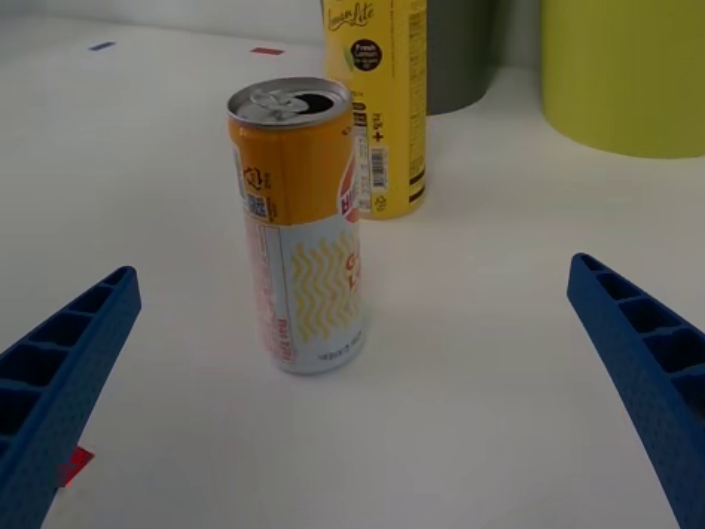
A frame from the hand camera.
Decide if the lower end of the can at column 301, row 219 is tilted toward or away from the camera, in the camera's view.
Away from the camera
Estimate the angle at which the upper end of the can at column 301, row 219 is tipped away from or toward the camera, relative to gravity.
1 degree away from the camera
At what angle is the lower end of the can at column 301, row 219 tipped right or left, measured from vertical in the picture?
5 degrees right
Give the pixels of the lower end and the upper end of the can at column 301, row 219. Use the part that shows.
column 314, row 373 and column 289, row 78
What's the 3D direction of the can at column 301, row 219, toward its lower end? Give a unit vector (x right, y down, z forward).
(0.04, 0.80, 0.60)
